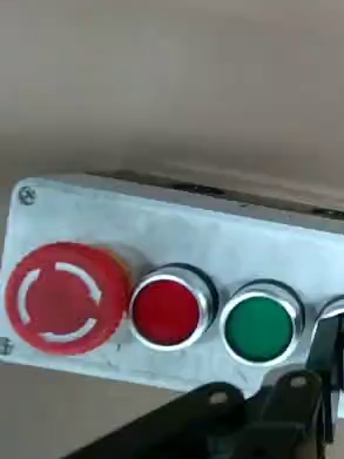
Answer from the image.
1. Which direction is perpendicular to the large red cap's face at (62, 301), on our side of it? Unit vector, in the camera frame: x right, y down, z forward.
(-0.40, 0.18, -0.90)
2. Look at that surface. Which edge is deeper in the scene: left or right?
Left.
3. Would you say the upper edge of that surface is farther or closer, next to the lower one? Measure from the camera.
Closer.
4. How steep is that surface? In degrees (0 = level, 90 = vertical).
1 degree.
